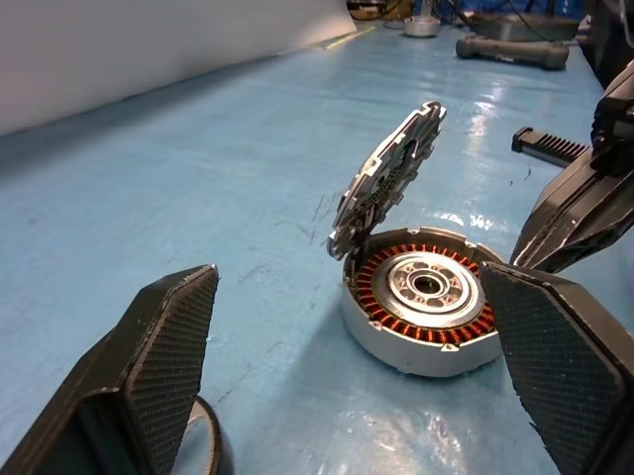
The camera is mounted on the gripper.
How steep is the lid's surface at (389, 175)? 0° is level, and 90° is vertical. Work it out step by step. Normal (right, down, forward): x=0.68, y=0.60, z=-0.42
Up: x=-0.01, y=-0.81, z=-0.58
Result: 76 degrees.
